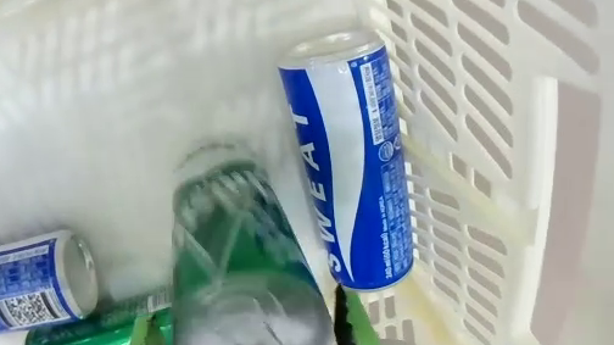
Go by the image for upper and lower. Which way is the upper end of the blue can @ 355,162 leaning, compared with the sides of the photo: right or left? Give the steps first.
Ends: upper 323,36; lower 379,289
Result: left
